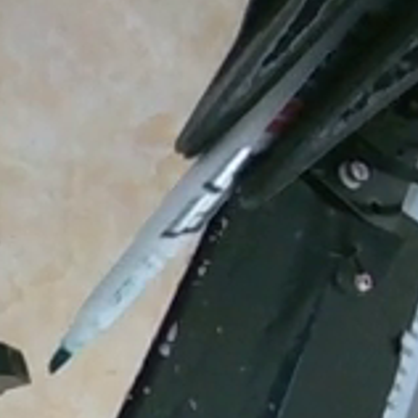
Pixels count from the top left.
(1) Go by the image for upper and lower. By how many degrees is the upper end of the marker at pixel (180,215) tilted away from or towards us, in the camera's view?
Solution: Towards by 12°.
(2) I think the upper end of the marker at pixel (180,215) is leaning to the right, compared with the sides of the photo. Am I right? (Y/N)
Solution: Y
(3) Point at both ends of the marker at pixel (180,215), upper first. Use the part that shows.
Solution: (325,42) and (50,370)
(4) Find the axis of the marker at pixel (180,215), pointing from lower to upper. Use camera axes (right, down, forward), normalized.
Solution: (0.61, -0.77, -0.18)
